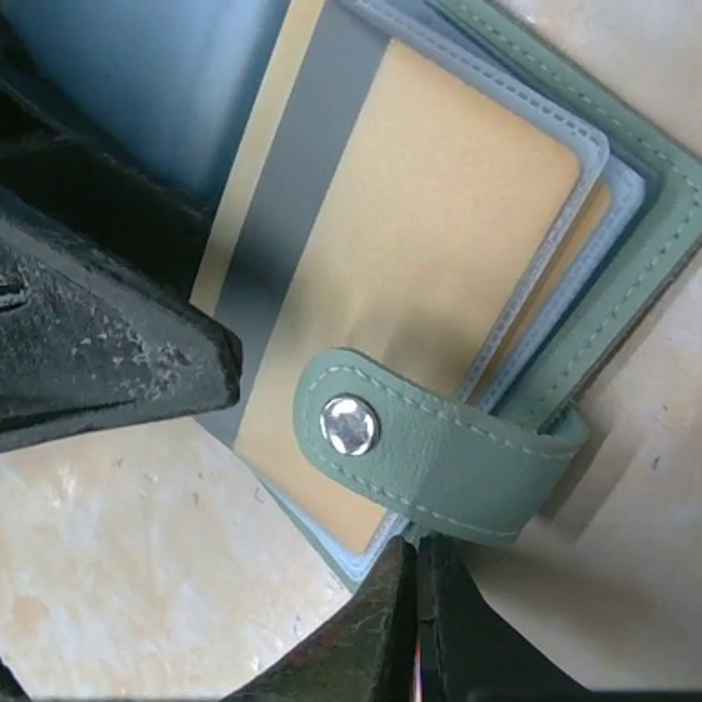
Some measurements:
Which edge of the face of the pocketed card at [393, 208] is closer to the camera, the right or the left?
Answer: right
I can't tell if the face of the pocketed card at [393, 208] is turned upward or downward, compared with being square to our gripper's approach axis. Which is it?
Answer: up
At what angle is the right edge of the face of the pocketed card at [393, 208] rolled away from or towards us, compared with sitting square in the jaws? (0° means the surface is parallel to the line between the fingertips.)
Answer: 30 deg towards
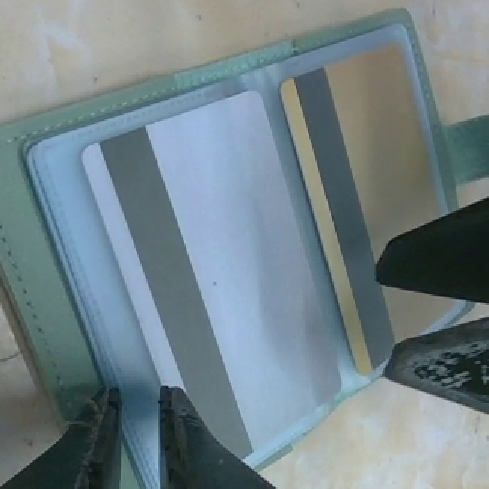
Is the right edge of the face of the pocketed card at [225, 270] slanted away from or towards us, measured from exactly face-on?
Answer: away
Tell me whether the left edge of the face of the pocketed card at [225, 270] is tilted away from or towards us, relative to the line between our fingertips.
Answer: towards
